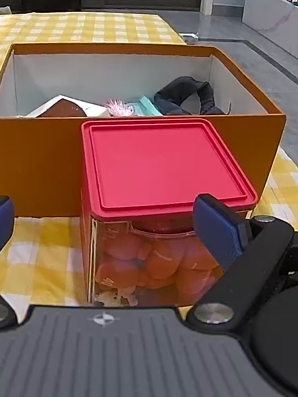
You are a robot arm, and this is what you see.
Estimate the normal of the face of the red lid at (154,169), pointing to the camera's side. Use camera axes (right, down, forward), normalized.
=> (0.10, -0.75, -0.65)
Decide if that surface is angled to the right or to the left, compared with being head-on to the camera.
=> To the right
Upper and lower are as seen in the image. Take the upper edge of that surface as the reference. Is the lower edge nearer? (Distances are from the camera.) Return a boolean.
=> True
